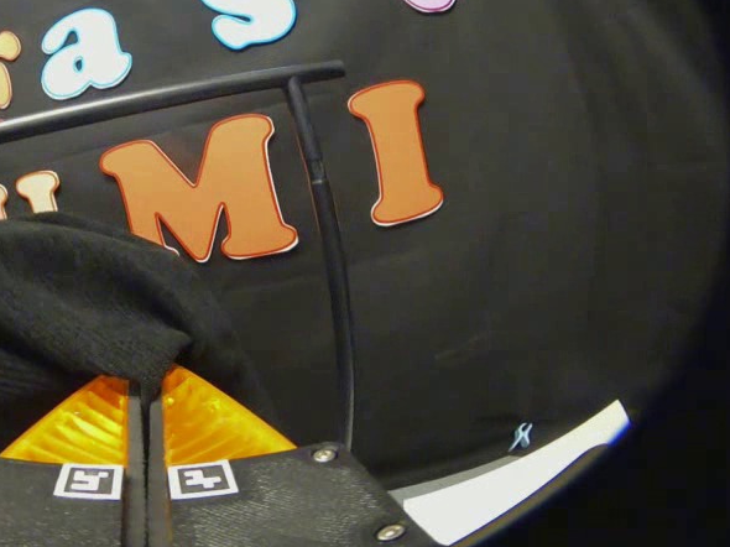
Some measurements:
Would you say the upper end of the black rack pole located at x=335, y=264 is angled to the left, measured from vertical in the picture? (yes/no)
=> Yes
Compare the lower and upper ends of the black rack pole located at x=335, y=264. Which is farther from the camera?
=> Lower
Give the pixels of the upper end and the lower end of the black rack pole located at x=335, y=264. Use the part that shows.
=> x=287, y=78 and x=345, y=451
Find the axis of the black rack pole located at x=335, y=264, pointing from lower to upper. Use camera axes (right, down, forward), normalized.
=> [-0.15, -0.94, -0.30]
